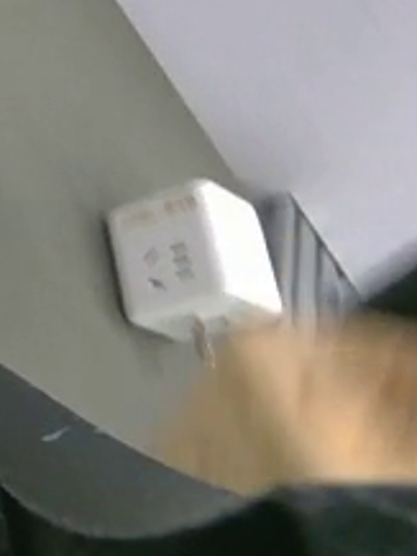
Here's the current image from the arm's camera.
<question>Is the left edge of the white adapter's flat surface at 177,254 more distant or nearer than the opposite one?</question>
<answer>more distant</answer>
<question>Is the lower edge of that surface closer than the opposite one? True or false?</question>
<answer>true</answer>
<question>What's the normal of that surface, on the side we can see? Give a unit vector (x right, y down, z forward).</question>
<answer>x=-0.38, y=-0.14, z=-0.91</answer>
